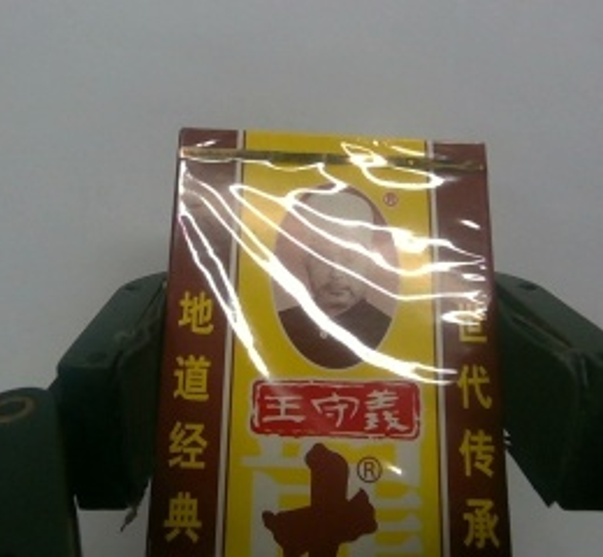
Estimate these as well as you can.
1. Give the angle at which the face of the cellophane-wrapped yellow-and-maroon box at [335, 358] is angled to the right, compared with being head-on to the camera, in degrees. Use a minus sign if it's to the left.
6
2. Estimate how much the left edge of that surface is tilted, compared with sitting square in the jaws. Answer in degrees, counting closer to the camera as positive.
0
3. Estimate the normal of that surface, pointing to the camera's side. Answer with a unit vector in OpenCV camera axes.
(0.05, -0.25, -0.97)
